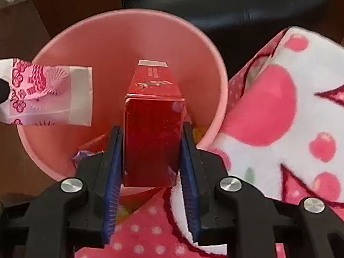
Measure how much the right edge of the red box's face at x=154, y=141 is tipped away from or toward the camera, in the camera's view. Away by 4°
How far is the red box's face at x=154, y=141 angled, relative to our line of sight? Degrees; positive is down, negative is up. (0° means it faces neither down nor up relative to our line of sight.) 27
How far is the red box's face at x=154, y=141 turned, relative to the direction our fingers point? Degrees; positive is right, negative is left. 2
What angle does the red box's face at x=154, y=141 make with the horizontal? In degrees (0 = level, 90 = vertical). 47°
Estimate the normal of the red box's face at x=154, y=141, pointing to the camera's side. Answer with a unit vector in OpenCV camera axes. [0.11, 0.42, -0.90]
